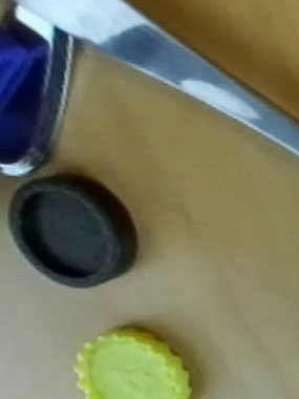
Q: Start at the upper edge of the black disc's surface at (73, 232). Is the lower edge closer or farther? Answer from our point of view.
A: farther
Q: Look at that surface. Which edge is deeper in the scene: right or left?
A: the left edge
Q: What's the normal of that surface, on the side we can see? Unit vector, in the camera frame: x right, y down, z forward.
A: (-0.64, 0.29, -0.71)
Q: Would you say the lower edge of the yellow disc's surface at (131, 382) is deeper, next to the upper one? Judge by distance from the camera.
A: yep
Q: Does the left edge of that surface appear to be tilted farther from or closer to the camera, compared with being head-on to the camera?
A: farther from the camera
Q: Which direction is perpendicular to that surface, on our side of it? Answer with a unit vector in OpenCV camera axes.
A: (-0.62, 0.26, -0.74)
